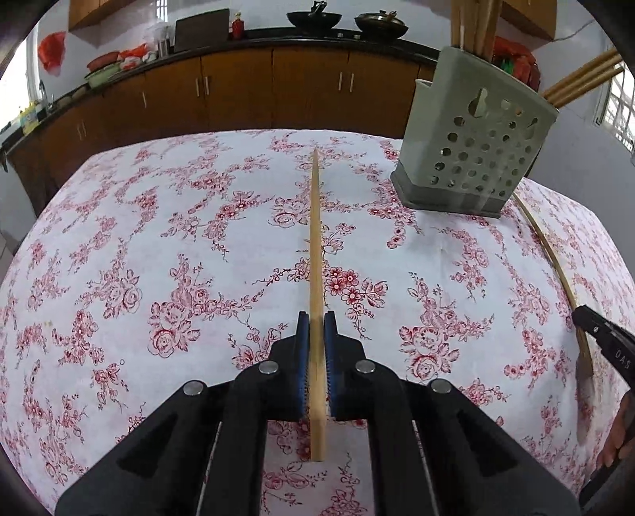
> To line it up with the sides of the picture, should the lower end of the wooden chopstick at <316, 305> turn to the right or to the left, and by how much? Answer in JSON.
{"turn": "left", "degrees": 1}
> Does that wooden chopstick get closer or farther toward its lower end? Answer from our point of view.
Closer
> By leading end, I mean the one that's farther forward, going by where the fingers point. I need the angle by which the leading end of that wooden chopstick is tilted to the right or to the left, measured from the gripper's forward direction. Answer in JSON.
{"direction": "left", "degrees": 1}
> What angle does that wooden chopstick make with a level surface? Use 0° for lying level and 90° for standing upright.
1°
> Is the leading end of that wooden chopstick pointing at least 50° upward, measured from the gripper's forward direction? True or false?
False
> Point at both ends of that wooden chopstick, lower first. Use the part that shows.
<318, 461> and <314, 147>
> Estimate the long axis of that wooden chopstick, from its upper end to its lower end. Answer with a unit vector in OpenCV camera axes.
[0.01, 0.78, -0.63]
